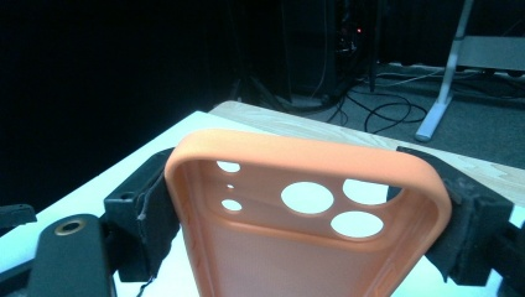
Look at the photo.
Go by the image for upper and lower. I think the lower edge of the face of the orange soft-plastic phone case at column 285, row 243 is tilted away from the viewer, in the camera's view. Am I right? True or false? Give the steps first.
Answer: Normal (right, down, forward): [-0.16, 0.52, -0.84]
Result: true
